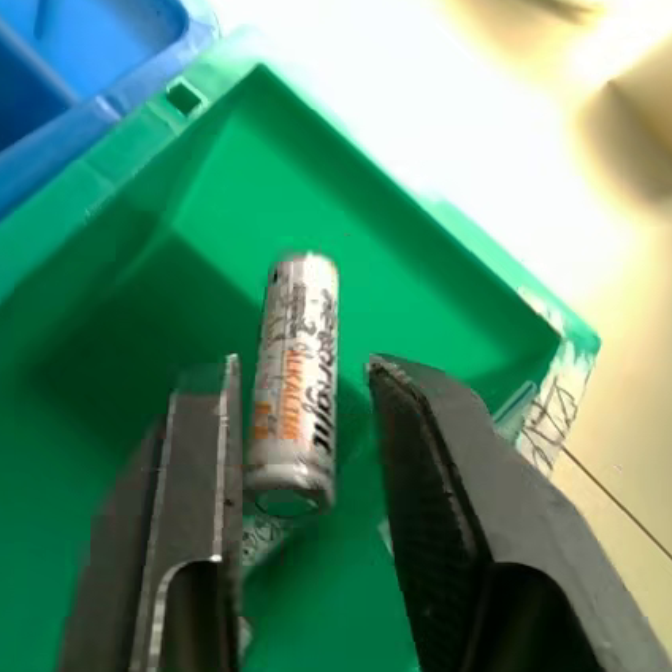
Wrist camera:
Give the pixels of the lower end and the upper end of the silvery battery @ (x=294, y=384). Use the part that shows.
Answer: (x=286, y=518) and (x=301, y=253)
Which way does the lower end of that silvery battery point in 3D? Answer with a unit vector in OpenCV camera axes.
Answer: [0.01, 0.60, -0.80]
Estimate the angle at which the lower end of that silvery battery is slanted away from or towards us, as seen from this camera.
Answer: 51° towards.
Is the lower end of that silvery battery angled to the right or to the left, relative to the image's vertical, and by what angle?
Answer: 3° left.
